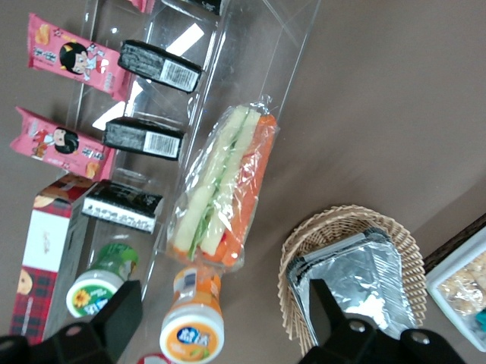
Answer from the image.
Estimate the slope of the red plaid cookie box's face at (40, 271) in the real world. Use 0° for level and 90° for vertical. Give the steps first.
Normal (right, down, forward): (0.10, 0.30, -0.95)
Up: (0.08, 0.28, -0.96)
Result: 1°
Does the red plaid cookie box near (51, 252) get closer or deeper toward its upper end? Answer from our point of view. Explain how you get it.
Ends: upper (68, 173); lower (30, 343)
Axis, lower to upper (right, down, forward): (0.34, -0.92, -0.22)
Result: closer
